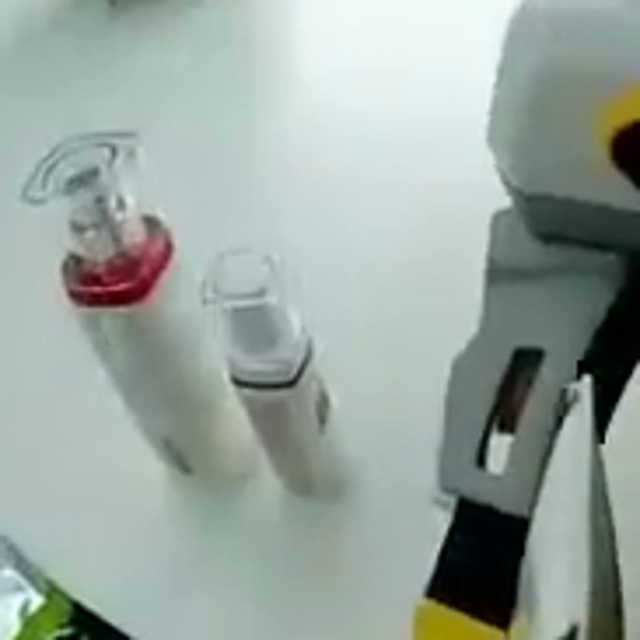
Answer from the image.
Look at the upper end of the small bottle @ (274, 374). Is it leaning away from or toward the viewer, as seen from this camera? toward the viewer
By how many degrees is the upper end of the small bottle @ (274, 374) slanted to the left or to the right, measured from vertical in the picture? to the left by 19°
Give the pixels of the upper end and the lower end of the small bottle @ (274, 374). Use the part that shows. (233, 249) and (321, 498)
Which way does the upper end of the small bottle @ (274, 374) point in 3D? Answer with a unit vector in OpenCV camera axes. x=-0.21, y=-0.76, z=-0.62
